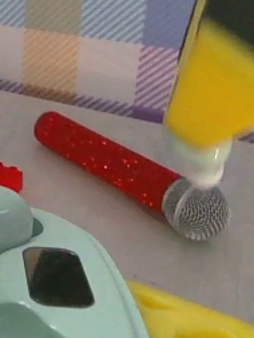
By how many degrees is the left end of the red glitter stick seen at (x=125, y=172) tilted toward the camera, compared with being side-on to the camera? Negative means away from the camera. -40
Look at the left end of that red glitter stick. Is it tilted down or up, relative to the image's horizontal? up
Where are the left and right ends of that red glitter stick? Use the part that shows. (x=37, y=119) and (x=223, y=230)
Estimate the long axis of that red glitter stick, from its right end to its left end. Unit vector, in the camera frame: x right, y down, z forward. x=-0.67, y=-0.40, z=0.62
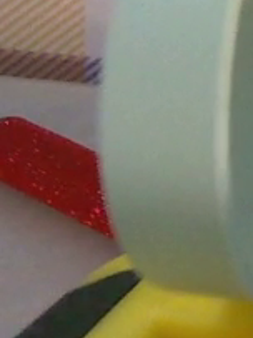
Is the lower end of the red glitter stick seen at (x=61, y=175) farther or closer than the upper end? closer
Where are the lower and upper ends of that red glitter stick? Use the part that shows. (x=111, y=236) and (x=10, y=113)
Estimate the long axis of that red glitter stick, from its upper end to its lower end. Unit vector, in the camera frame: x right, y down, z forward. x=0.50, y=0.61, z=-0.62
